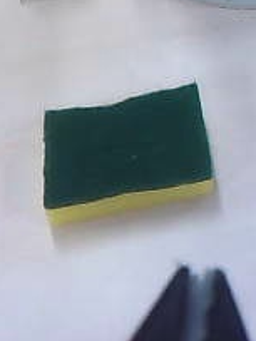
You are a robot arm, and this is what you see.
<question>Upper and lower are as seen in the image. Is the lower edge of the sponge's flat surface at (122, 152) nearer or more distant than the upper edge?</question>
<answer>Nearer.</answer>
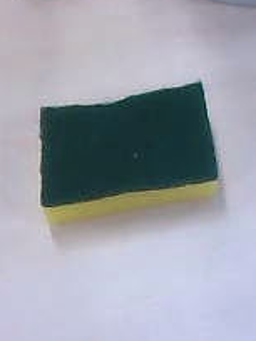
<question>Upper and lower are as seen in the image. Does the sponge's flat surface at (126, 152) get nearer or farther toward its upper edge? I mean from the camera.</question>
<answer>Farther.</answer>
